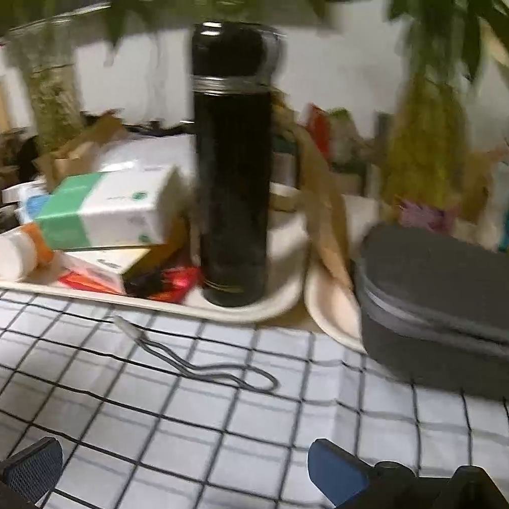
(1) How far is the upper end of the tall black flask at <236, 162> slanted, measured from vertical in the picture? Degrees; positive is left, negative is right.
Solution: 0
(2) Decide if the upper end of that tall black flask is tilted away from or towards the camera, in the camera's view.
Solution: towards the camera
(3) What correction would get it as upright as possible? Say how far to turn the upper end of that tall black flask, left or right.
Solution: turn it left by 1 degree
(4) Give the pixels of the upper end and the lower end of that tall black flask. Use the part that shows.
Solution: <233, 22> and <233, 306>
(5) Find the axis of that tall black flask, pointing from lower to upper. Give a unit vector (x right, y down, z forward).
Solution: [0.06, -0.84, -0.55]
